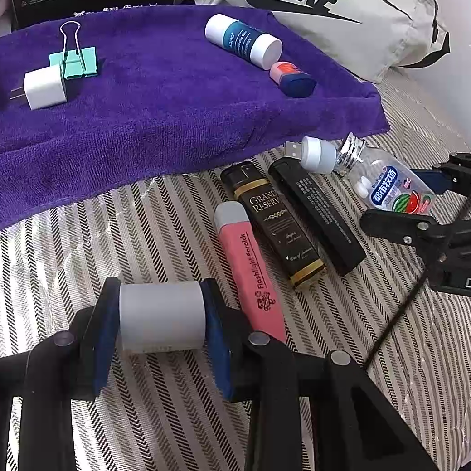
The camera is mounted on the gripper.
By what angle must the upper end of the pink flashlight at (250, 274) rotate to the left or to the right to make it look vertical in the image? turn it 19° right
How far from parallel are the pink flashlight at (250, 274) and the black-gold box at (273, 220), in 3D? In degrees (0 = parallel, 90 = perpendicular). 12°
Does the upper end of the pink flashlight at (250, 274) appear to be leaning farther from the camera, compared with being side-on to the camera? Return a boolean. true
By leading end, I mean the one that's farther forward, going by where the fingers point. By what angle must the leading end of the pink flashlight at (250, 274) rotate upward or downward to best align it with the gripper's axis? turn it 42° down
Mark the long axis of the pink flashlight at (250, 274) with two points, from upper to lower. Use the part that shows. (223, 202) and (273, 346)
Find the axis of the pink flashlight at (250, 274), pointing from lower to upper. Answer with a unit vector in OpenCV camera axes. [-0.33, -0.86, 0.39]
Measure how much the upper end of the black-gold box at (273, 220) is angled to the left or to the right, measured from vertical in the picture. 34° left
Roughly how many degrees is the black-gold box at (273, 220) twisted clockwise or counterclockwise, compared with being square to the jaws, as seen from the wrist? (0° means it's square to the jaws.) 33° CCW
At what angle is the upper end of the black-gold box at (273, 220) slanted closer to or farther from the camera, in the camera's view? 16° farther
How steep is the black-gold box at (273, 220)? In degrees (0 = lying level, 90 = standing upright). 1°
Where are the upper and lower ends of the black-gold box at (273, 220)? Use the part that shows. (232, 163) and (311, 278)
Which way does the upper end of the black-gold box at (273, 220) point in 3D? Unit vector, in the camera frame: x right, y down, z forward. [-0.51, -0.81, 0.29]
